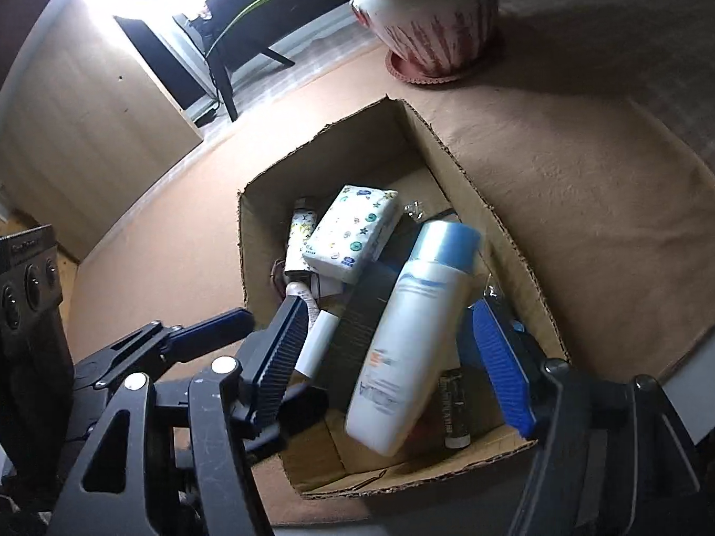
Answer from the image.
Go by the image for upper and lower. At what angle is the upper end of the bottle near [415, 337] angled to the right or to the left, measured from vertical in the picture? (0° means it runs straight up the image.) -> To the right by 21 degrees.
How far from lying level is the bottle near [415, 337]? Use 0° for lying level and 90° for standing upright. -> 1 degree.
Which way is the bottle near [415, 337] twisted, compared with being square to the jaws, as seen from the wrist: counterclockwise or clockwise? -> Clockwise.
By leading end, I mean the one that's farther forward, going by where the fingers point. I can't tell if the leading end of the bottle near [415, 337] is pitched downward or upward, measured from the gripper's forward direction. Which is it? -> Upward.
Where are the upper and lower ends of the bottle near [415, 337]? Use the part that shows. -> [455, 222] and [369, 450]
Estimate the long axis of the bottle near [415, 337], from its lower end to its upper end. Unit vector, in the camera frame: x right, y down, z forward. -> x=0.38, y=-0.90, z=0.19
